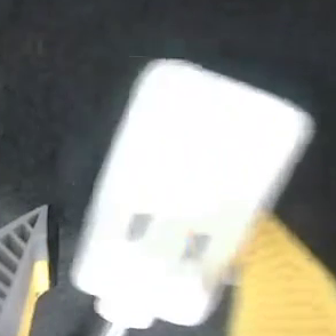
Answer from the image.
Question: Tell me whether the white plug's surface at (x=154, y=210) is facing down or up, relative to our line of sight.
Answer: down

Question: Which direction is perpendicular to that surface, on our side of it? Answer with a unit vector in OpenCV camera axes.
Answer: x=-0.02, y=0.37, z=-0.93

